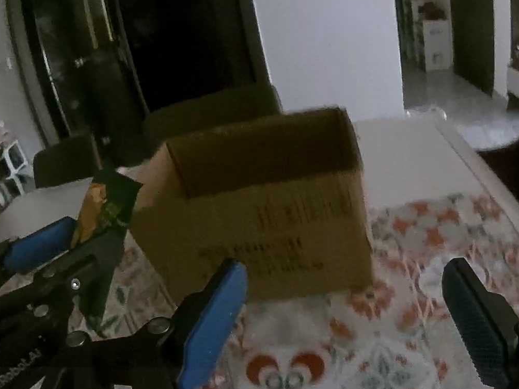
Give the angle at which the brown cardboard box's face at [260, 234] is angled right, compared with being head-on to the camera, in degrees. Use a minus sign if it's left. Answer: -8
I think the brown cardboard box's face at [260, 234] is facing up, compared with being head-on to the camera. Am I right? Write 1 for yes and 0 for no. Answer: 0
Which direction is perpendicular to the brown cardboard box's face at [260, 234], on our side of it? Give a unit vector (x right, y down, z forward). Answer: [-0.11, 0.61, -0.79]
